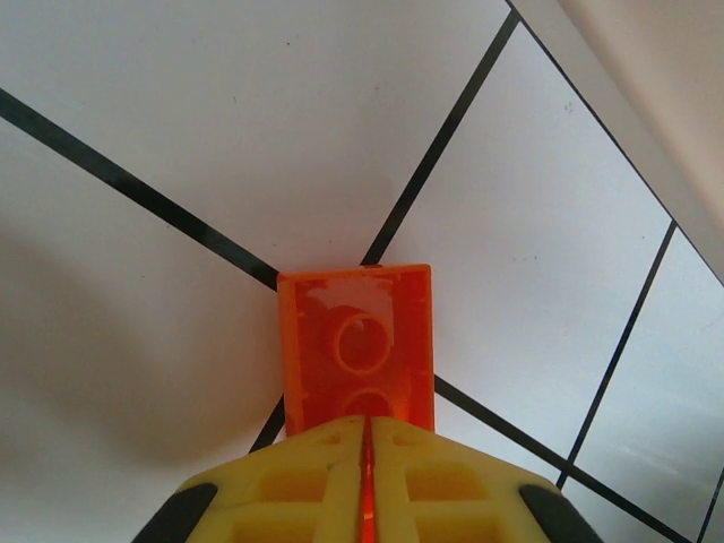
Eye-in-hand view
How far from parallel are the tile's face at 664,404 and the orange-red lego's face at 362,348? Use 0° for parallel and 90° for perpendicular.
5 degrees.
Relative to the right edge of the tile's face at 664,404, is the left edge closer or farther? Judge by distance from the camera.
Closer.
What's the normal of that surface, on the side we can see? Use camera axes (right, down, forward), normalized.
[0.46, 0.06, -0.89]
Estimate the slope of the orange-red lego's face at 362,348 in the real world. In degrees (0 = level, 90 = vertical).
5 degrees.
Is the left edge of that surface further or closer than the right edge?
Closer.
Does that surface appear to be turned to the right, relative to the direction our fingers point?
Yep.
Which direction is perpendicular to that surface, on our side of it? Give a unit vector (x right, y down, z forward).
[0.38, 0.07, -0.92]
